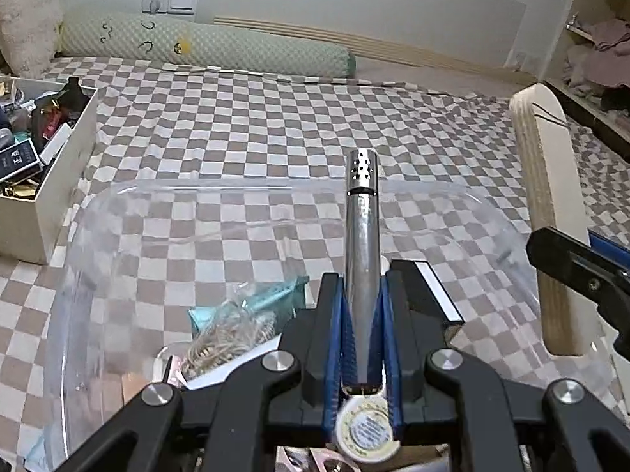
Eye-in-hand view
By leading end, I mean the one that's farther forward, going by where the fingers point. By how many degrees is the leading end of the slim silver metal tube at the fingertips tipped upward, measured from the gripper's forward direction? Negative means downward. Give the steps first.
Ends: upper (x=363, y=149); lower (x=361, y=384)
Axis, lower to upper (right, down, forward): (0.06, -0.93, 0.36)
Fingers: (0.09, -0.39, 0.92)
Result: 46
